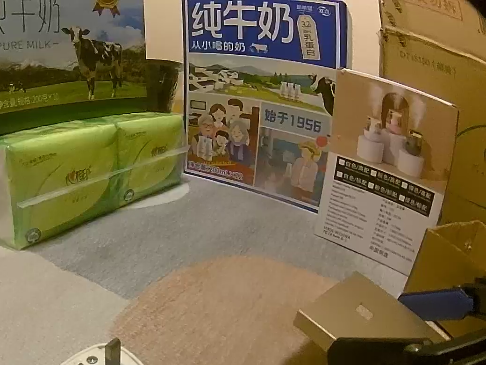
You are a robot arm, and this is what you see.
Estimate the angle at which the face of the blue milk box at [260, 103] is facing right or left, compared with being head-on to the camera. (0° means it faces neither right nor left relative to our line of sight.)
Left by 20°
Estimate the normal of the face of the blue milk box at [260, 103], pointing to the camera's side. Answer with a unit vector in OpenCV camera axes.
(-0.40, 0.19, -0.90)
